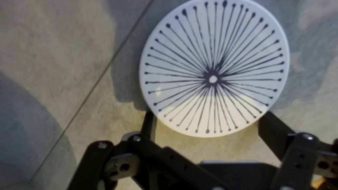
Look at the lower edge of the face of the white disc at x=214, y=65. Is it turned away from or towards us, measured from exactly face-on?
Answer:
Away from us
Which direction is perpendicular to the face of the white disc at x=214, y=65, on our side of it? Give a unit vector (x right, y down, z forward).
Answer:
(-0.02, 0.37, -0.93)
